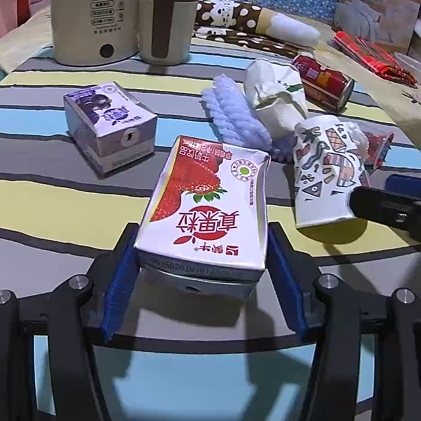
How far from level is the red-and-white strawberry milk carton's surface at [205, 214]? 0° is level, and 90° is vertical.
2°
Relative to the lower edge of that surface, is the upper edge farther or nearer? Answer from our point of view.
farther
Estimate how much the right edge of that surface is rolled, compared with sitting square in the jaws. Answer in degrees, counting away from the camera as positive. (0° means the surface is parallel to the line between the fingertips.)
5
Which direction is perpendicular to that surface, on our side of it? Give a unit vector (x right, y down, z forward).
(0.12, -0.63, -0.77)
